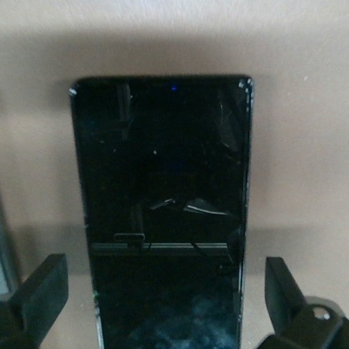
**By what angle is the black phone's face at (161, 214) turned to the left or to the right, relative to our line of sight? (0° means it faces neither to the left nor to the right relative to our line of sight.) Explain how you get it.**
Normal (right, down, forward): [-0.02, 0.40, -0.92]
Result: left by 4 degrees

